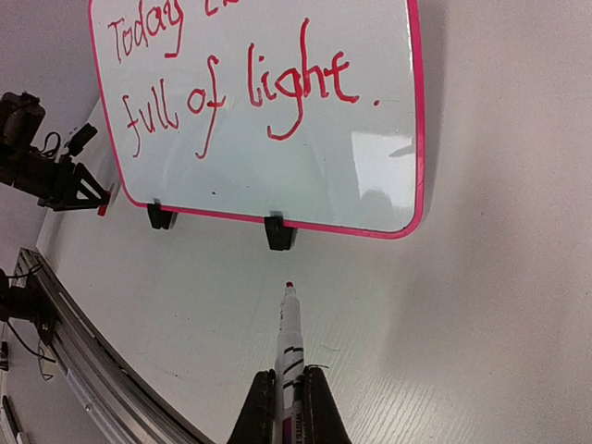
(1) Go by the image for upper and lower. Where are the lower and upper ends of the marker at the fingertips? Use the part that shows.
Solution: 291,443 and 289,282
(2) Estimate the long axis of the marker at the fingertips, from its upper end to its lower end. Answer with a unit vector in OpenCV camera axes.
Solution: [0.03, 0.31, -0.95]
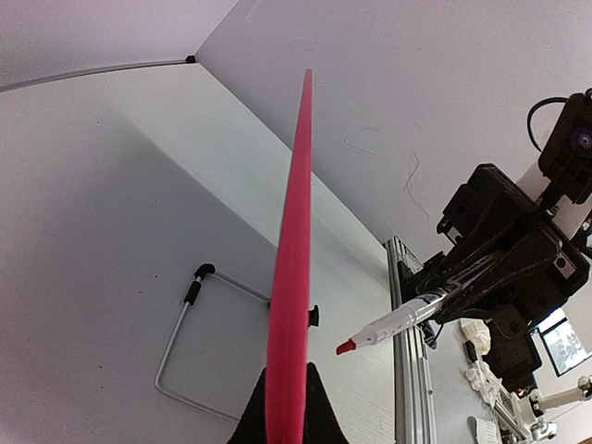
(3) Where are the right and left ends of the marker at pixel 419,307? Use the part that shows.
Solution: 498,254 and 337,353
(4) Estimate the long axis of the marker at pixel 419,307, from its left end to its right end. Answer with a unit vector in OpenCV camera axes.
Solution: [0.87, -0.24, 0.43]
